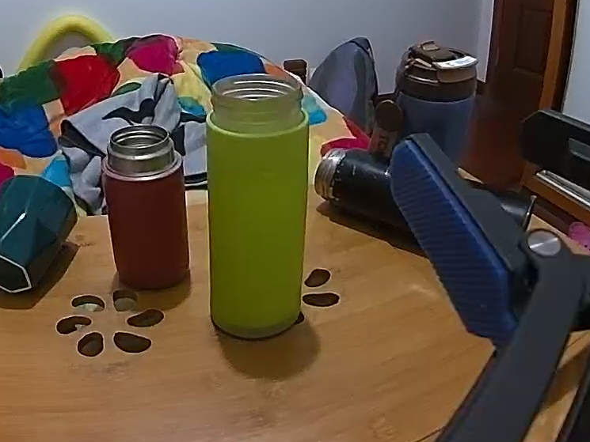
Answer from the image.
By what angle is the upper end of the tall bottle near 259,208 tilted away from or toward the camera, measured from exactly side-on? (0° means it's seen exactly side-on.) Toward by 32°.
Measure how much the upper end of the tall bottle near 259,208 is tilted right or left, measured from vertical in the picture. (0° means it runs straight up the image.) Right by 1°.
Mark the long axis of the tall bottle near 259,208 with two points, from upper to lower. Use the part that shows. 258,74 and 255,339
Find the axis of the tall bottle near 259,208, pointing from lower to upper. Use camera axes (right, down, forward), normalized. x=0.02, y=-0.85, z=-0.52
